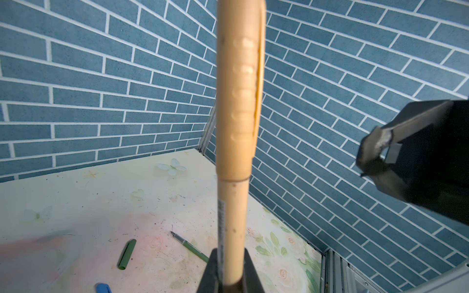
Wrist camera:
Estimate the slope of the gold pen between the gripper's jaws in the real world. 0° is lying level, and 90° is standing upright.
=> 66 deg.
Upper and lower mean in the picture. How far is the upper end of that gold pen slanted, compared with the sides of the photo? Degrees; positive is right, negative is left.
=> 3
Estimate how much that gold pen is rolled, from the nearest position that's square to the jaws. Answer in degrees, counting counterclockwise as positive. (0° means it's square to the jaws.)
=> -2
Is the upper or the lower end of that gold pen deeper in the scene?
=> The lower end.
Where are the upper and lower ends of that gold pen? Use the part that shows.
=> <242, 0> and <228, 286>
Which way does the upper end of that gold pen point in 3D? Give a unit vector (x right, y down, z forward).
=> (0.05, -0.97, -0.23)
